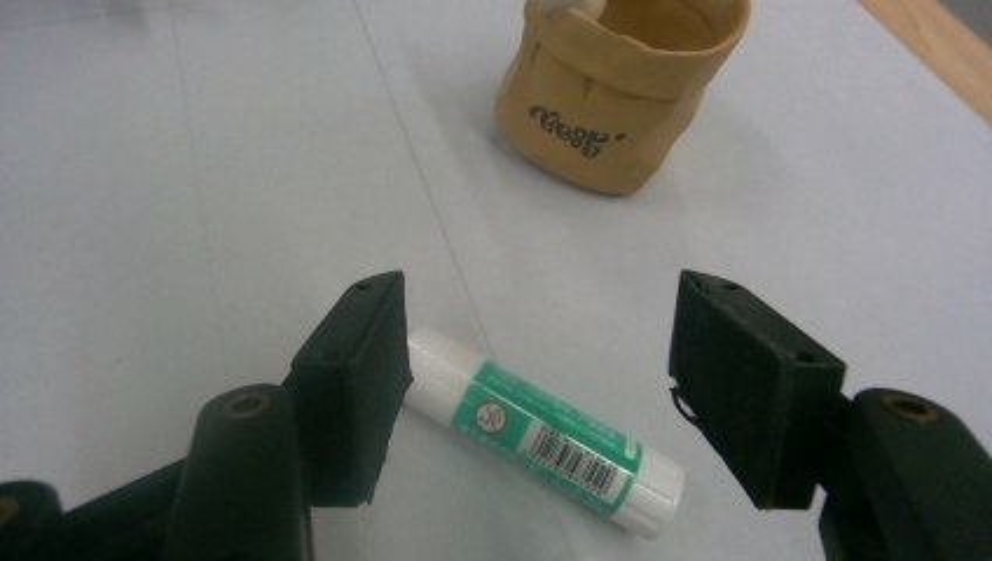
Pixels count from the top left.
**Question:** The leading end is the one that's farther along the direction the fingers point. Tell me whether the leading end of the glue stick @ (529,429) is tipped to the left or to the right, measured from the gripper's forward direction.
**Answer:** left

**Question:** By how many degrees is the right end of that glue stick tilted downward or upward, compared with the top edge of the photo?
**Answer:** down by 29 degrees

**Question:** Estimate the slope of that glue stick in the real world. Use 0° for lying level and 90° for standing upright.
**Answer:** 0 degrees

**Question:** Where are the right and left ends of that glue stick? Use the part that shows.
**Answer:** (675,511) and (398,354)

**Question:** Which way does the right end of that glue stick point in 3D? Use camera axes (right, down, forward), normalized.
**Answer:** [0.88, 0.46, -0.15]

